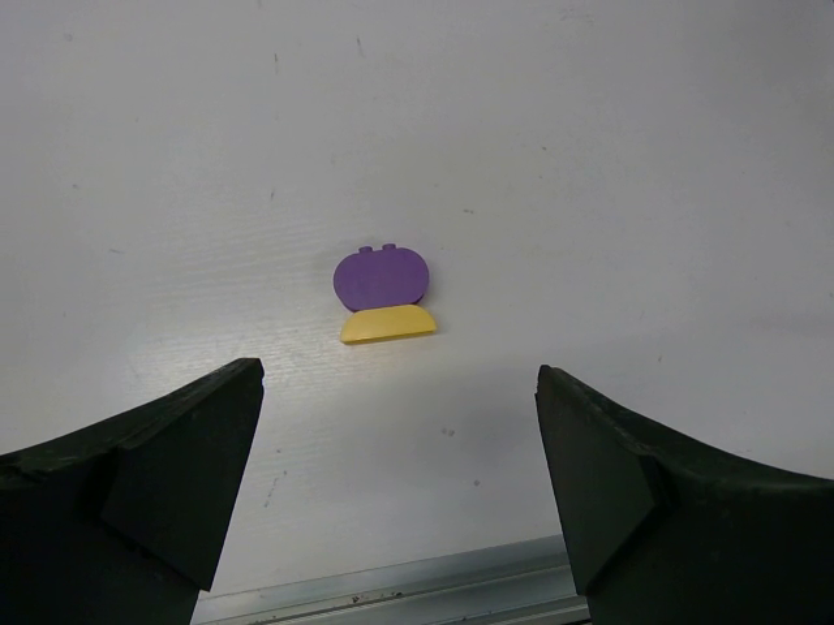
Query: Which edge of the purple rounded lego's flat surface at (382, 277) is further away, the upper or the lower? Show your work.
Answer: Normal (right, down, forward): [0.02, -0.11, -0.99]
Result: Upper.
